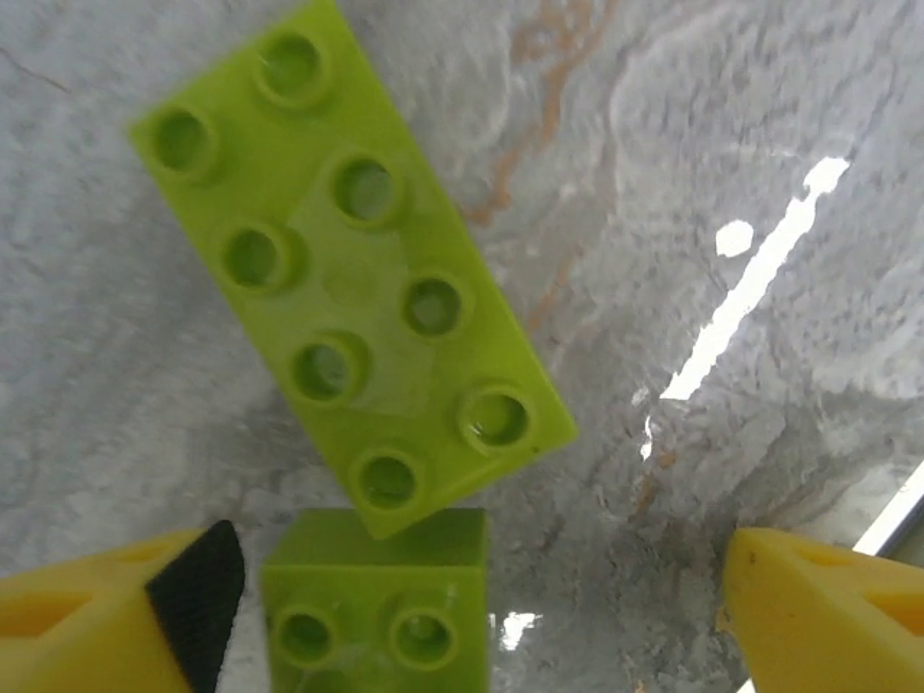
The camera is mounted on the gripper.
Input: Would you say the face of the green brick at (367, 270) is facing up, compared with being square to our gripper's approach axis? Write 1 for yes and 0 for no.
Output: 1
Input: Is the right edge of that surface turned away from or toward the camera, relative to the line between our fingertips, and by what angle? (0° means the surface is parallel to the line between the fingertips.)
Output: 2° toward the camera
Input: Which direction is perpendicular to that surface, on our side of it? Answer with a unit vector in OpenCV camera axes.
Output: x=-0.06, y=0.13, z=-0.99
